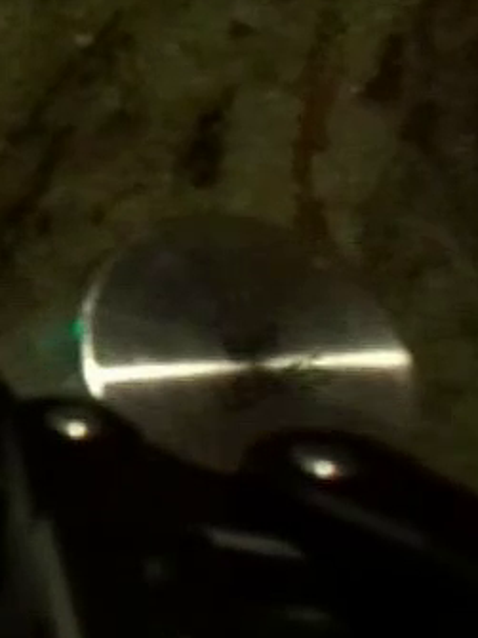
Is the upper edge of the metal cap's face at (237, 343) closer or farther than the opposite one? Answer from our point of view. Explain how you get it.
Normal (right, down, forward): [0.43, -0.33, -0.84]
Result: farther

